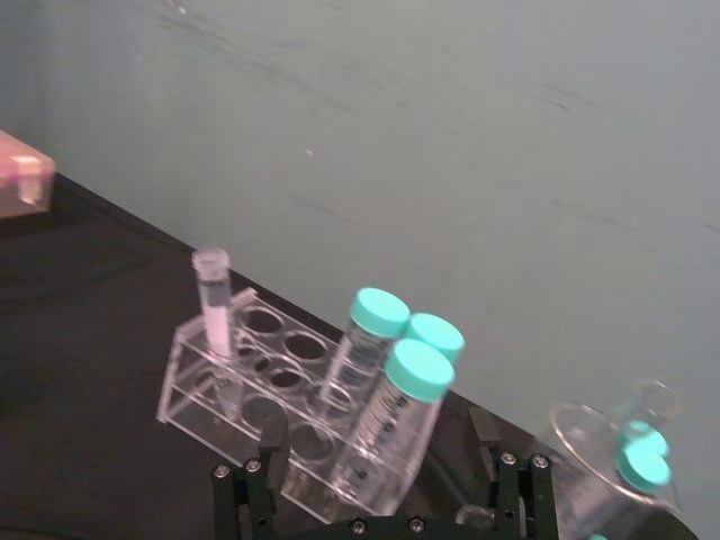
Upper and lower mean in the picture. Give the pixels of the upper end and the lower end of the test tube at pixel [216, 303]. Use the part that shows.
[211, 248] and [221, 359]
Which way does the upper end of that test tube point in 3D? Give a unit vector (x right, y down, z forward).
[0.06, -0.91, -0.41]
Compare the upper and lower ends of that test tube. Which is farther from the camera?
The lower end.
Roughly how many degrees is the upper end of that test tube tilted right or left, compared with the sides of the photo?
Left by 5 degrees.
